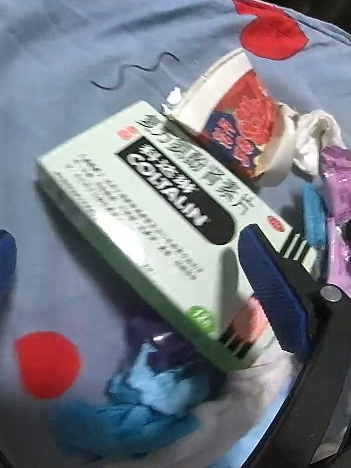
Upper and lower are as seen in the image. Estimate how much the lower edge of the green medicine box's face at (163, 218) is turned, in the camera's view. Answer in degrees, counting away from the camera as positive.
-24

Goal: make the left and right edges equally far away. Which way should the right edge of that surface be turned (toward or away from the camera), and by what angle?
Turn it 19° toward the camera.

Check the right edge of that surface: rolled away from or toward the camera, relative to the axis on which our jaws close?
Away from the camera.

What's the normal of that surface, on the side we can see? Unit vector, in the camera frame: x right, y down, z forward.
(0.33, -0.34, -0.88)

